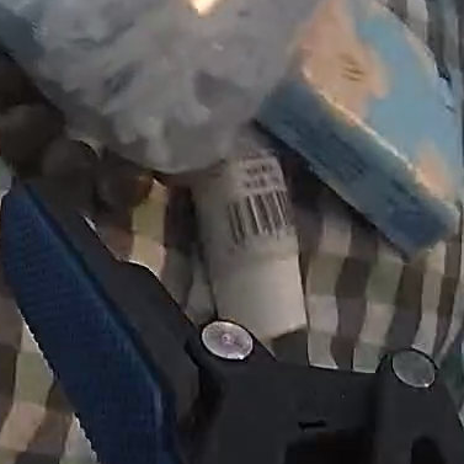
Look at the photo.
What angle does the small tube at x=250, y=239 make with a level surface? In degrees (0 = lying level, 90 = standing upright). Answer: 3°
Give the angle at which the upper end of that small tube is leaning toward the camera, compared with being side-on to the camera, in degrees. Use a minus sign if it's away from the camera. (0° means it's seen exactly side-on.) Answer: -2
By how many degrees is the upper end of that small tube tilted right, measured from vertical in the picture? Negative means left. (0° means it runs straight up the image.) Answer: -12
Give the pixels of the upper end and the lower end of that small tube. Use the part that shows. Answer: x=226, y=136 and x=268, y=342
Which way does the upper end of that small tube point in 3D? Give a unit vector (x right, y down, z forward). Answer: [-0.26, -0.96, 0.05]
